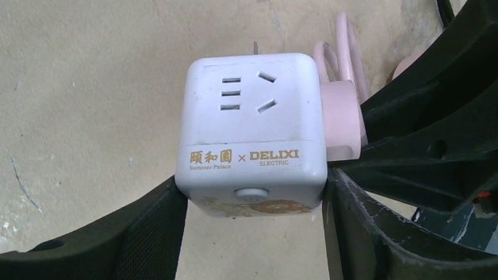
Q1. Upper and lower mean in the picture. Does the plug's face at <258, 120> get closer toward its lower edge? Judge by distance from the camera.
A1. yes

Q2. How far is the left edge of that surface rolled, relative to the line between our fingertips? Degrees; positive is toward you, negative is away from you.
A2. -3

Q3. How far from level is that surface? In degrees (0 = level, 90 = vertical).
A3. 39°

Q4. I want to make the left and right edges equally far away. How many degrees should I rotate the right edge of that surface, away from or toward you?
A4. turn it away from me by 5°

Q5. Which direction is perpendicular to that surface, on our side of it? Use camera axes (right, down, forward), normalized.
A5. [-0.11, -0.41, -0.90]

